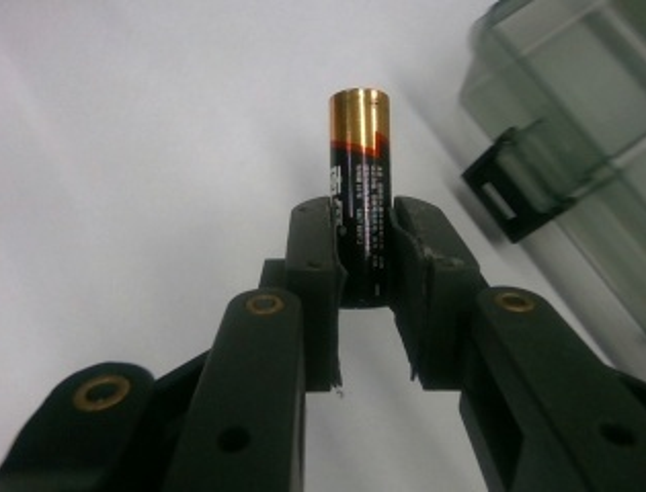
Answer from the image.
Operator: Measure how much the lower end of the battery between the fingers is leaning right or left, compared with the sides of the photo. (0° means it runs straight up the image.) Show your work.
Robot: Ends: lower x=368, y=306; upper x=359, y=88
Result: Right by 2 degrees.
